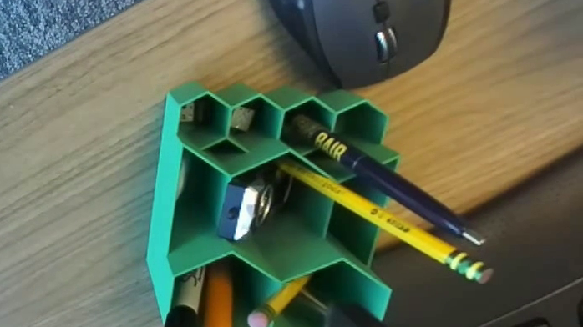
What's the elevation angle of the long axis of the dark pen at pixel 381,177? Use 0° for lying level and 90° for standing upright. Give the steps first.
Ends: left 291,118; right 482,243
Axis, right to left (right, down, forward): (-0.61, -0.49, 0.62)
Up: (0.28, 0.27, -0.92)
Result: 61 degrees.
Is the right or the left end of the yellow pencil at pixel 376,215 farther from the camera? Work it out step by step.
Ends: right 489,279; left 278,159
Axis, left to right (right, down, forward): (0.64, 0.40, -0.66)
Result: The left end.
